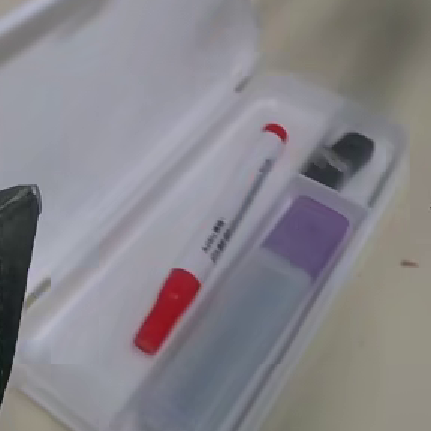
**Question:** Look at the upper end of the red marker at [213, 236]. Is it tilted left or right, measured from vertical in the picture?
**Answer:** right

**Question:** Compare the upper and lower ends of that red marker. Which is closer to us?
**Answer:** the lower end

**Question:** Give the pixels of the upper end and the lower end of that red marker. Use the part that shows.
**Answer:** [281, 126] and [143, 350]

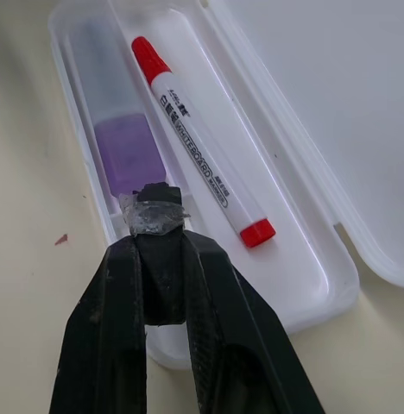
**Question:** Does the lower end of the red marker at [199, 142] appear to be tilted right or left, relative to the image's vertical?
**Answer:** right

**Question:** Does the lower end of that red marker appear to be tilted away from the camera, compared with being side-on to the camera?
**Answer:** no

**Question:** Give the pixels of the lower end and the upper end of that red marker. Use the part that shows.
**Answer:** [260, 243] and [135, 39]

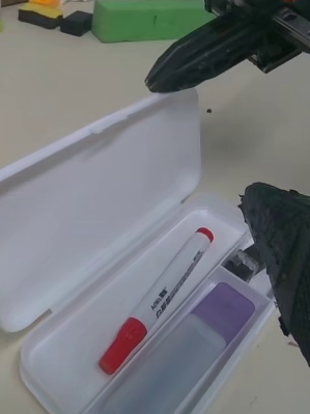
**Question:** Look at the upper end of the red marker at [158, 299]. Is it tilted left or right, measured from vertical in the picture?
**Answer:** right

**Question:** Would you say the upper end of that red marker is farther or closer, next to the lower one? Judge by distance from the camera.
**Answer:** farther

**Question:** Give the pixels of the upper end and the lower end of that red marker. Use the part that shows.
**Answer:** [208, 230] and [104, 371]

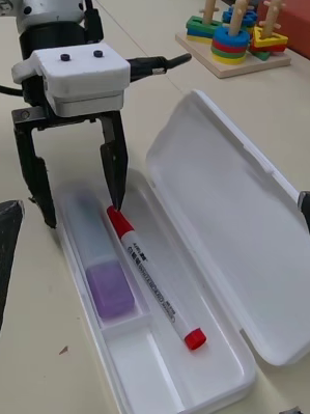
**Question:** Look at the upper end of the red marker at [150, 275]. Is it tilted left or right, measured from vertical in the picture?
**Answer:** left

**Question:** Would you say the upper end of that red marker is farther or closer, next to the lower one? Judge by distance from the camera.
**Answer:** farther

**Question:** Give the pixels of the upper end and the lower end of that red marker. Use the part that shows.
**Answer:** [109, 206] and [195, 349]

